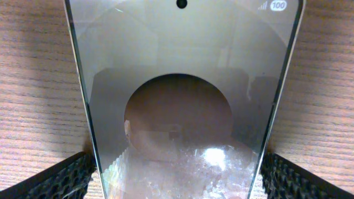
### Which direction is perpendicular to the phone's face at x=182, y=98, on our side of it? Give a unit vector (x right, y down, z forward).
(-0.02, 0.40, -0.92)

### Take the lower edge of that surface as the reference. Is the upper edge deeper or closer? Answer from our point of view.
Closer.

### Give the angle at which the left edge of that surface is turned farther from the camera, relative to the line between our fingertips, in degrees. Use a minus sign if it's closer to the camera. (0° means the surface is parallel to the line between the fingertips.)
0

